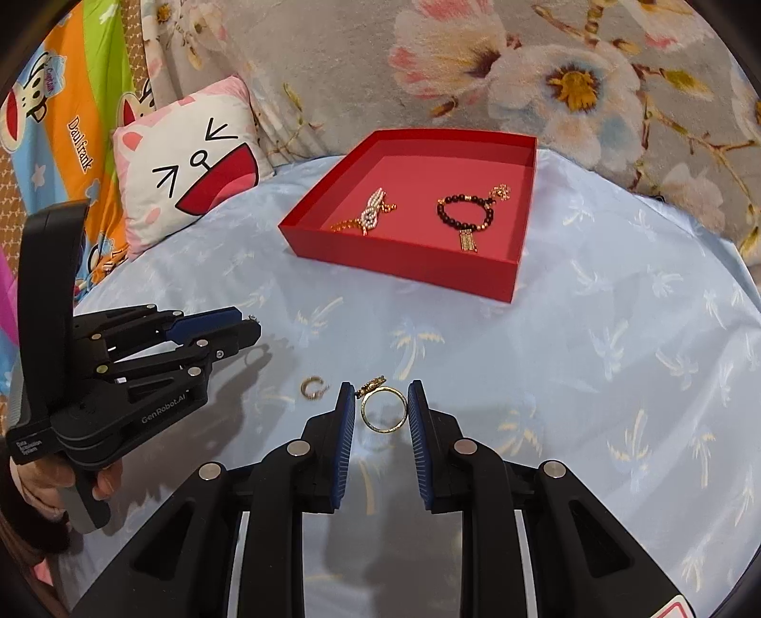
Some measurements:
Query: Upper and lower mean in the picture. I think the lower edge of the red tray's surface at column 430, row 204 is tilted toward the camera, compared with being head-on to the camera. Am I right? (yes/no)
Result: Yes.
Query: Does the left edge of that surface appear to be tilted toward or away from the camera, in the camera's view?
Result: Away.
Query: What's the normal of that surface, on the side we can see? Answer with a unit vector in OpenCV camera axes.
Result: x=-0.25, y=-0.56, z=-0.79
